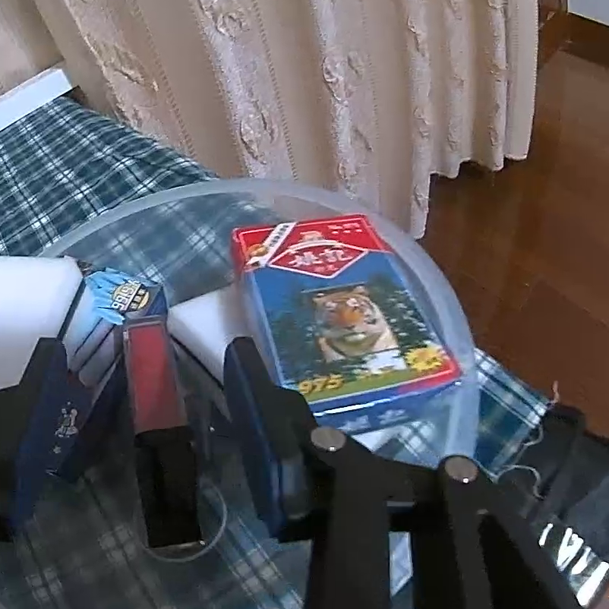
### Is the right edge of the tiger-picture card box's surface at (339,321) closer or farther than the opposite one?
farther

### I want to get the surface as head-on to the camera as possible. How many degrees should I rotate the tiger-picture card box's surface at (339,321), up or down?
turn it 43 degrees down

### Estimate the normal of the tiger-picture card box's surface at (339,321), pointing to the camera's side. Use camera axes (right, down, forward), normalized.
(0.09, -0.70, -0.70)

